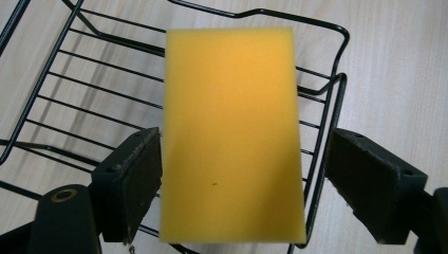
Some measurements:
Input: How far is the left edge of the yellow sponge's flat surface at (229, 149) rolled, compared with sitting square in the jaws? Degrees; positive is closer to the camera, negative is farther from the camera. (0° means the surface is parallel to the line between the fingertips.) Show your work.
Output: Normal (right, down, forward): (-0.01, -0.18, -0.98)
Line between the fingertips: (1.00, 0.00, 0.00)
Result: 0
